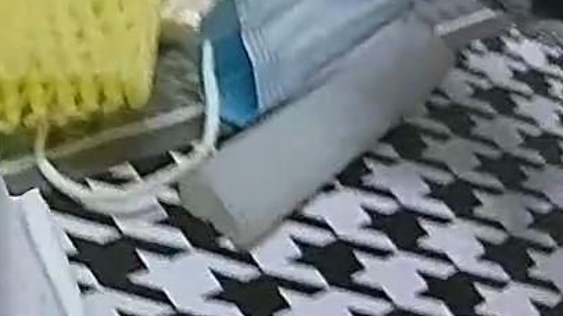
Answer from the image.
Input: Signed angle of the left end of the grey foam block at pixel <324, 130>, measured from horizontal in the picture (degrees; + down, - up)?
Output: 38
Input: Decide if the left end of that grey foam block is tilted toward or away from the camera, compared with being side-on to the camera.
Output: toward
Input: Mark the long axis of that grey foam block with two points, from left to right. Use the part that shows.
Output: <196, 225> and <448, 30>
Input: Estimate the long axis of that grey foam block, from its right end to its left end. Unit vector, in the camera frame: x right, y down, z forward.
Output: (-0.59, 0.43, -0.69)
